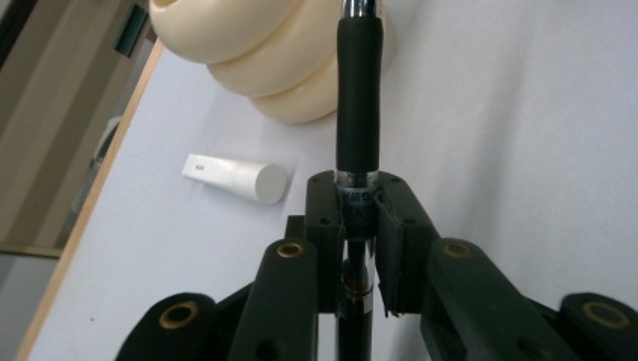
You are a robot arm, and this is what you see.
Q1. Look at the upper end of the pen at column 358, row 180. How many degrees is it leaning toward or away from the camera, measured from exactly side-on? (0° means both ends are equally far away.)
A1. Toward by 12 degrees.

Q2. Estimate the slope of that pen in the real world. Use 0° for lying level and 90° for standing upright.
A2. 26 degrees.

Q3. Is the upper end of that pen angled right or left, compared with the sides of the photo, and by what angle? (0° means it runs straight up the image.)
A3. 0 degrees.

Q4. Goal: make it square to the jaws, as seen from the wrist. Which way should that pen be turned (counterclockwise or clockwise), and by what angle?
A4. Turn it clockwise by 1 degree.

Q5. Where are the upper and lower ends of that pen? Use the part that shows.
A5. column 358, row 0 and column 357, row 360

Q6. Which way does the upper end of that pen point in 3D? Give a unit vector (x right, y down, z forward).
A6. [-0.01, -0.99, -0.16]

